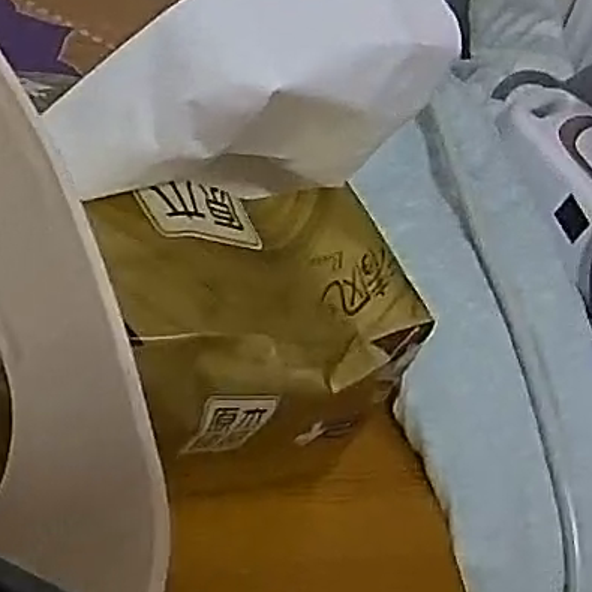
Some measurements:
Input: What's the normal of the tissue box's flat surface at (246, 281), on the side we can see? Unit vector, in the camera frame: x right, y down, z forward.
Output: x=0.61, y=-0.49, z=-0.62
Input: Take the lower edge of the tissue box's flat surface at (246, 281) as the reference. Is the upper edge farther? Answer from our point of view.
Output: yes
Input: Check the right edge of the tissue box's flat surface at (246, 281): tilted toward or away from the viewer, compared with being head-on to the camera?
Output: away from the viewer
